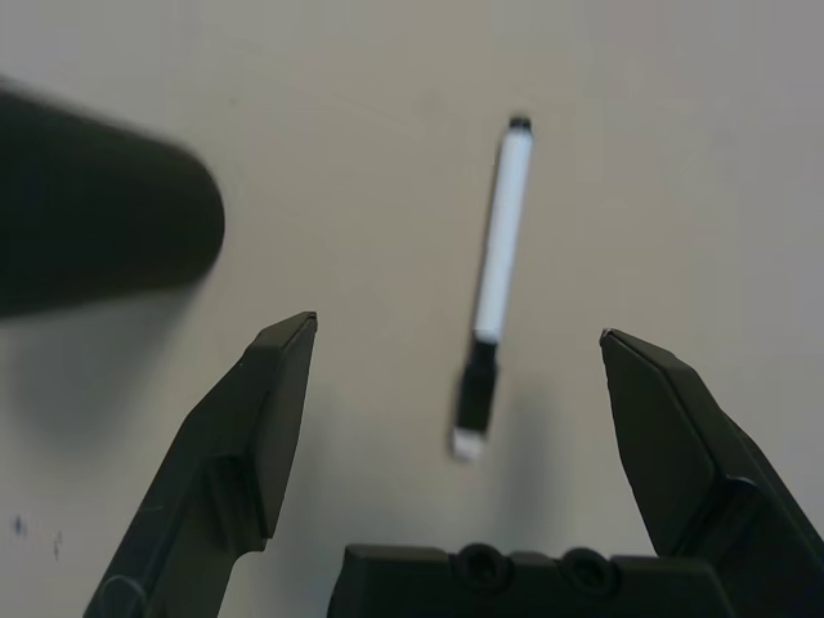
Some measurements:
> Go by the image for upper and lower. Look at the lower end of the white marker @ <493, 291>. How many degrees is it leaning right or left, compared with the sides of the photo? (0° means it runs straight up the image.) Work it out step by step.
Ends: lower <468, 459>; upper <519, 117>
Result: 9° left
